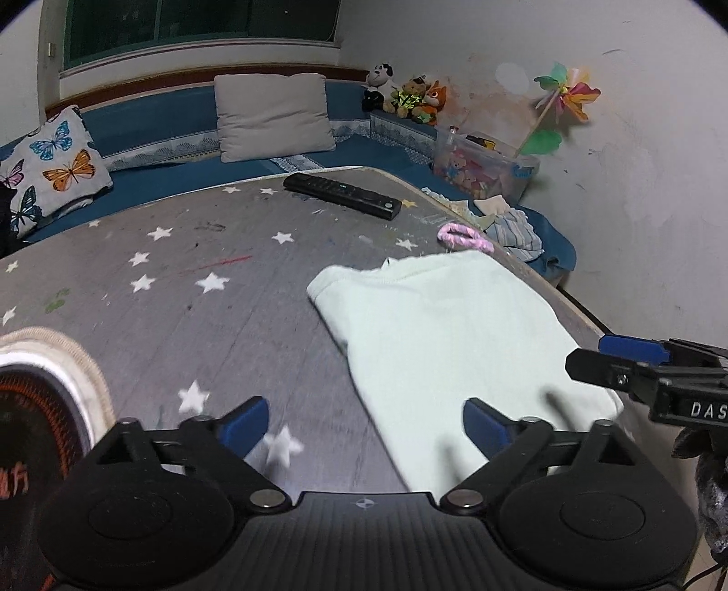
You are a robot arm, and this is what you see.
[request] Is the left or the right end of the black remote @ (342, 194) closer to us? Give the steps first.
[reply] Ends: right (398, 213); left (285, 177)
Axis, left to right (right, down, forward): [0.89, 0.38, -0.24]
Result: right
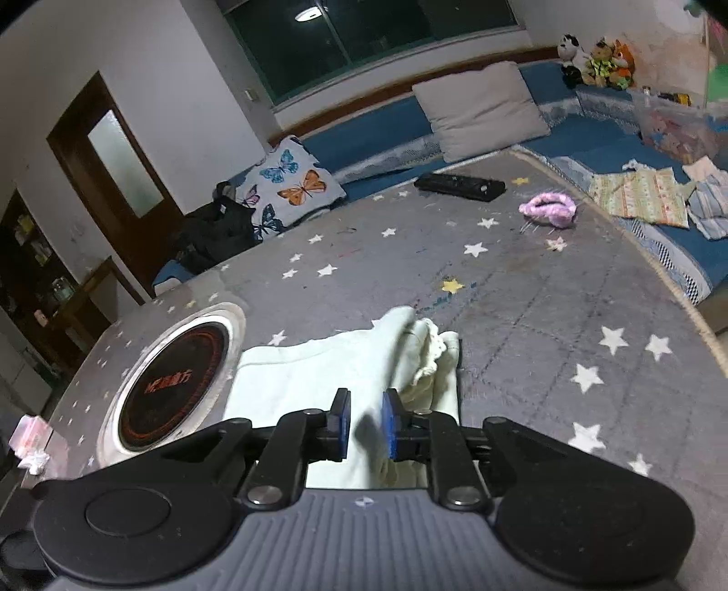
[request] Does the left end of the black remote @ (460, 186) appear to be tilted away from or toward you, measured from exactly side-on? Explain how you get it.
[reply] Ends: left (414, 180); right (505, 194)
Axis, right to left (right, down, forward): [-0.46, -0.34, 0.82]
Result: away
